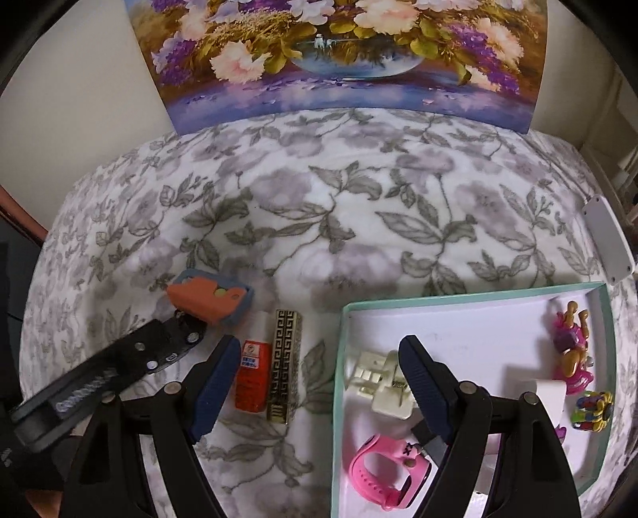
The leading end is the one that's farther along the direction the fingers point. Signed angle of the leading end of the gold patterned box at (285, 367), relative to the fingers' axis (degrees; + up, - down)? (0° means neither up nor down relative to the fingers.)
55
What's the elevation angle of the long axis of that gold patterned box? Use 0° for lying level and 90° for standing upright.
2 degrees.
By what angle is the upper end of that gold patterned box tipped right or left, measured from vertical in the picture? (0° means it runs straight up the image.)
4 degrees right.
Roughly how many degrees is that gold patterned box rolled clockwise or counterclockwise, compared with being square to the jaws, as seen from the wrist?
4 degrees clockwise.
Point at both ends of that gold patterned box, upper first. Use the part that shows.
(289, 310) and (281, 424)
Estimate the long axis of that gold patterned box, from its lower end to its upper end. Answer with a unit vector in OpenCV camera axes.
(0.06, -0.92, 0.39)
